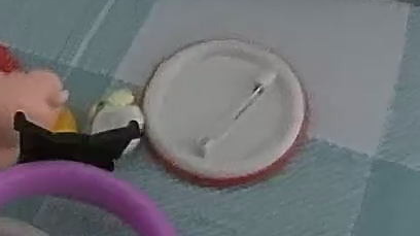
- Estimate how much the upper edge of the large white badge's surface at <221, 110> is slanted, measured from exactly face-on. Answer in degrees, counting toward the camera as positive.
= -33
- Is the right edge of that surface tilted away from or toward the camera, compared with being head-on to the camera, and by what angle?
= toward by 1 degree
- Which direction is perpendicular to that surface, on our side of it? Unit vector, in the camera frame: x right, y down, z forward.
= x=-0.03, y=-0.54, z=-0.84
